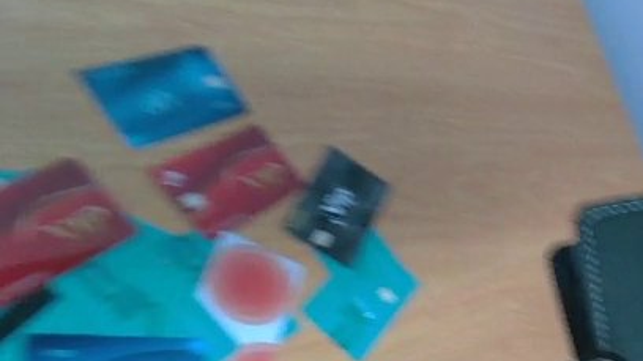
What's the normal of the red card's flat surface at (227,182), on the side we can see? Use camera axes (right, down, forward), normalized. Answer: [0.39, -0.47, -0.79]
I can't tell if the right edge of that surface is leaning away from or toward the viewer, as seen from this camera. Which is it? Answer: Away
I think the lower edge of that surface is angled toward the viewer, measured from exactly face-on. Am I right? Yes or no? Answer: Yes
